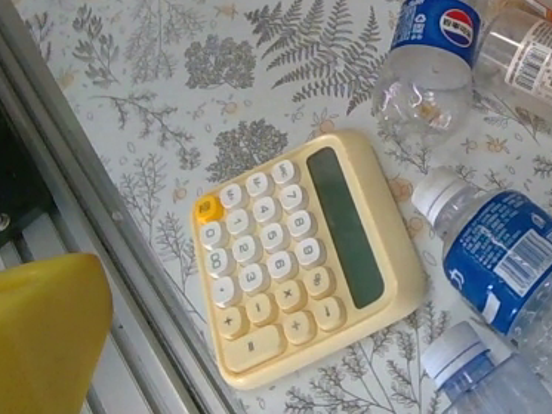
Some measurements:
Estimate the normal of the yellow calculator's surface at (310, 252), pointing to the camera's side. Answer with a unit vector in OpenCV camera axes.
(-0.35, -0.31, -0.88)
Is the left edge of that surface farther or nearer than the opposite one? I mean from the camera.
Farther.
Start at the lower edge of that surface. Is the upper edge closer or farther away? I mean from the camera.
Farther away.
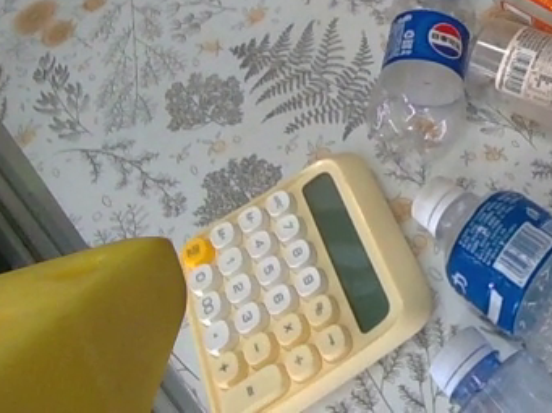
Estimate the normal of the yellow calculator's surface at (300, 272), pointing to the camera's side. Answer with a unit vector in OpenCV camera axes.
(-0.39, -0.39, -0.83)
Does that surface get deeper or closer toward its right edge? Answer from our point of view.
Closer.
